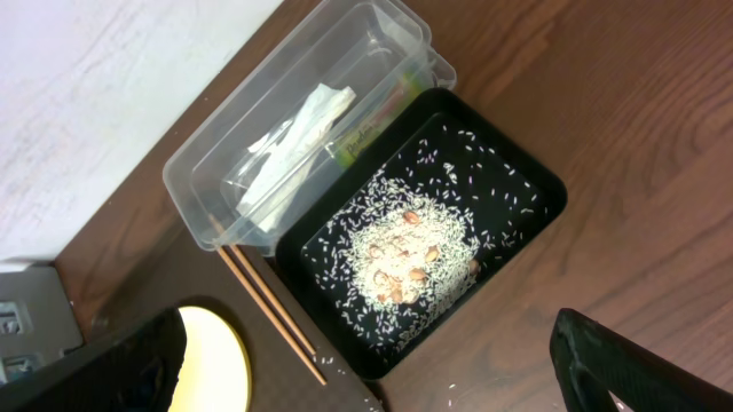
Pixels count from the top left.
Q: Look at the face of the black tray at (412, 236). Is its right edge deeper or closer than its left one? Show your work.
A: Normal (right, down, forward): x=-0.34, y=-0.19, z=-0.92
Result: Closer
